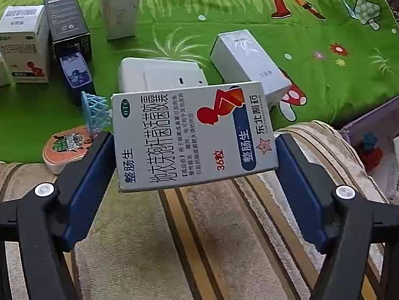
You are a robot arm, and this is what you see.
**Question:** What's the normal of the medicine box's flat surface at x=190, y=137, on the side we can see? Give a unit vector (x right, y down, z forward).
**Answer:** (0.18, -0.12, -0.98)

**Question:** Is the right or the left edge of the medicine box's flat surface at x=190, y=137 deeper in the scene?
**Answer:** right

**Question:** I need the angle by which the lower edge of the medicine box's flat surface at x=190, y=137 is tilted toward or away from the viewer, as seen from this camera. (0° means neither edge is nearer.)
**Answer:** 10 degrees toward

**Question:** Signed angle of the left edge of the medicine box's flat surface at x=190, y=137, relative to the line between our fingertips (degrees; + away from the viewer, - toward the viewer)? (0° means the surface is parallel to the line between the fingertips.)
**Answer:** -8

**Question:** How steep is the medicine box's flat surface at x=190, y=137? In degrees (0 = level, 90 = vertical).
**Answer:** 16 degrees

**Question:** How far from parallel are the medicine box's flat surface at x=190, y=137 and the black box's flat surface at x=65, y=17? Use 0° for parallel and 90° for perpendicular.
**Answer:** 16 degrees

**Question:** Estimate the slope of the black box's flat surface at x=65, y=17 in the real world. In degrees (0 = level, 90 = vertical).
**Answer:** 1 degree

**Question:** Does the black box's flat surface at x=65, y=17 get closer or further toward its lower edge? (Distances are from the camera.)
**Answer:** closer

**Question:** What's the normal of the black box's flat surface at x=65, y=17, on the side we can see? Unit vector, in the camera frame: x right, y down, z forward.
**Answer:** (0.22, -0.38, -0.90)

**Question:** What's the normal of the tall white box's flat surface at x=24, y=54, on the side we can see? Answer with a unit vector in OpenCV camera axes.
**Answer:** (0.18, 0.90, -0.39)

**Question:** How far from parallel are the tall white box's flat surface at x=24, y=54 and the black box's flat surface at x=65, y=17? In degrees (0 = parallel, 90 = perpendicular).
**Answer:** 87 degrees

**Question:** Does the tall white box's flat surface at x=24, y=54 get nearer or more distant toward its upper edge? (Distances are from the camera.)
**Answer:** nearer

